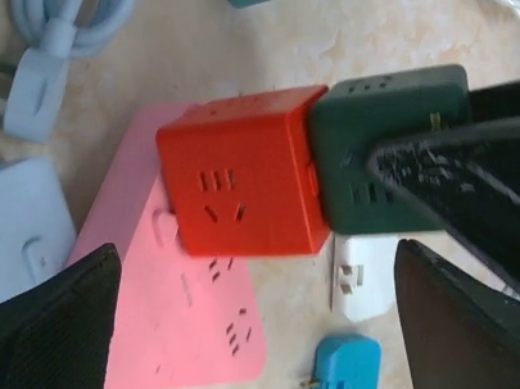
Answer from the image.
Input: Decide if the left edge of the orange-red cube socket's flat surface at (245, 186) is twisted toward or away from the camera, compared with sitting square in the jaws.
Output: away
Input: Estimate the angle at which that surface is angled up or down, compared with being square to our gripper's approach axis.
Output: up by 32 deg
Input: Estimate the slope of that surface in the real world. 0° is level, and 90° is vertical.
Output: 66 deg
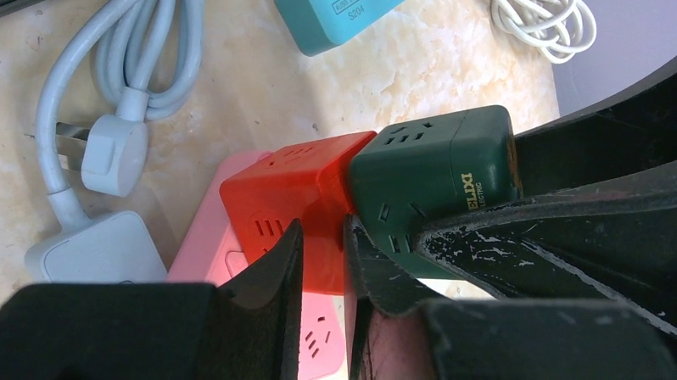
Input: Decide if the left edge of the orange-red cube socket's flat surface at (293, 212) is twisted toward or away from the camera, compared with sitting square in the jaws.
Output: away
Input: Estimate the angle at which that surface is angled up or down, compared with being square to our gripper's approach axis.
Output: up by 29 deg
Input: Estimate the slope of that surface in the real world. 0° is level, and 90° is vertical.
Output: 67 deg
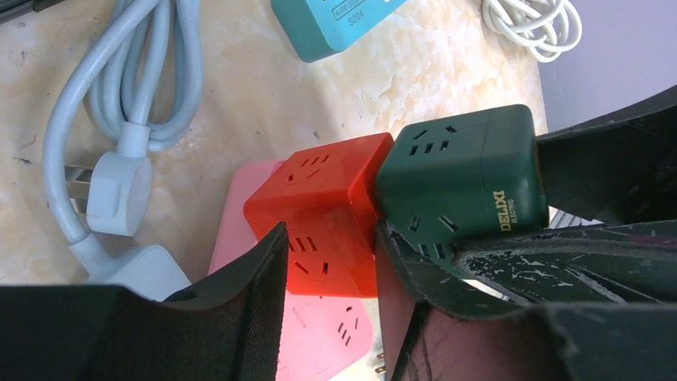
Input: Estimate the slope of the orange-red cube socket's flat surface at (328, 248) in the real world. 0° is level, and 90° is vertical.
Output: 67 deg
